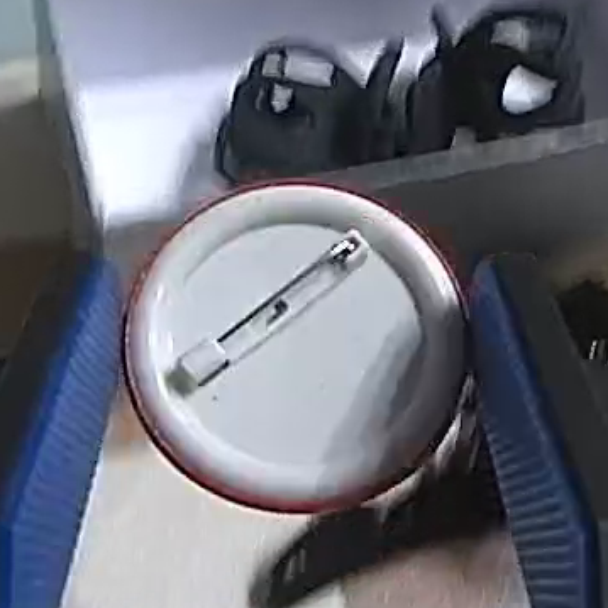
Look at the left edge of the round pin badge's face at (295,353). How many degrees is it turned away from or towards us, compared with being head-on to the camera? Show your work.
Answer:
Normal (right, down, forward): x=0.05, y=-0.33, z=-0.94
Result: Towards by 3 deg.
